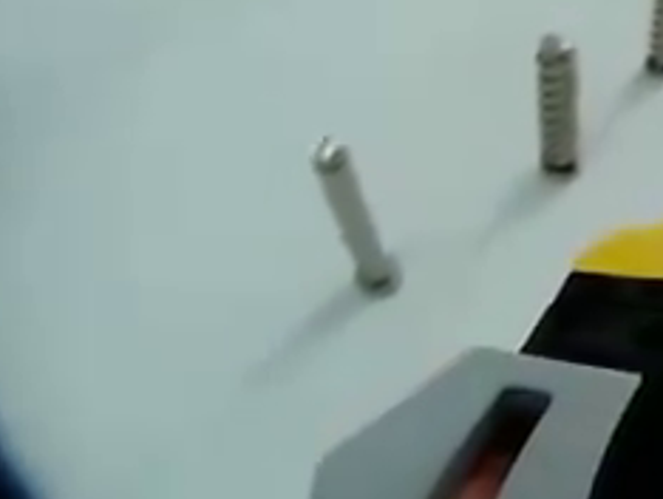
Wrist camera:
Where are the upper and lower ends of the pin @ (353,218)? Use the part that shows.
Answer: (325,139) and (386,294)
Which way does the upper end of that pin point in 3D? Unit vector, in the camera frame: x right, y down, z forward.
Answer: (-0.26, -0.60, -0.76)
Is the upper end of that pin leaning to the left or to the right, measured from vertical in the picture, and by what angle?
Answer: 21° left
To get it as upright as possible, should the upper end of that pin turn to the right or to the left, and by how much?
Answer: Turn it 2° left
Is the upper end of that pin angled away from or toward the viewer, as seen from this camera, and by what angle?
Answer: 48° toward
